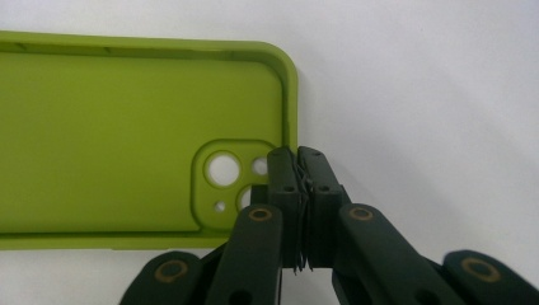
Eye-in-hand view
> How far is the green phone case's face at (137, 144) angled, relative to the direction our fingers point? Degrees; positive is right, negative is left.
5
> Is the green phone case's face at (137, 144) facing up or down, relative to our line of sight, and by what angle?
up by 3°
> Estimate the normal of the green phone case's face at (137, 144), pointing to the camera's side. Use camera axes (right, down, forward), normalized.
(0.08, -0.03, -1.00)
